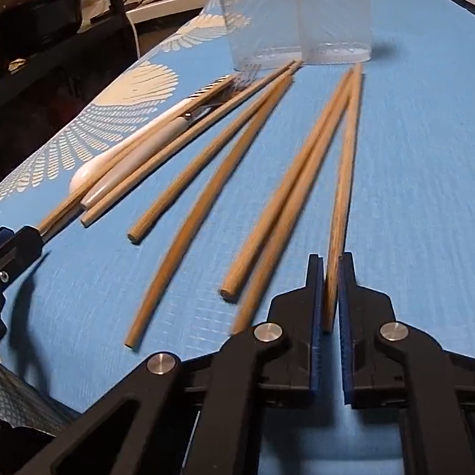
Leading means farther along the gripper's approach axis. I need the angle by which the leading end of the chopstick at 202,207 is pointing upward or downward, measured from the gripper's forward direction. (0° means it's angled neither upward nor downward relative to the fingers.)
Upward by 24 degrees
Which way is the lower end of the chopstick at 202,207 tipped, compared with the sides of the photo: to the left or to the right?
To the left
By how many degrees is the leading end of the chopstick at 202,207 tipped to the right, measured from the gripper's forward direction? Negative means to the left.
10
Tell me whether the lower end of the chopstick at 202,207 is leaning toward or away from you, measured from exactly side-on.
Toward me
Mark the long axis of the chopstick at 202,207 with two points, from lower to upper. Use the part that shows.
127,346 and 291,74
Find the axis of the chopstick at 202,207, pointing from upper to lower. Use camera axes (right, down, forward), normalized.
(-0.34, 0.73, -0.59)
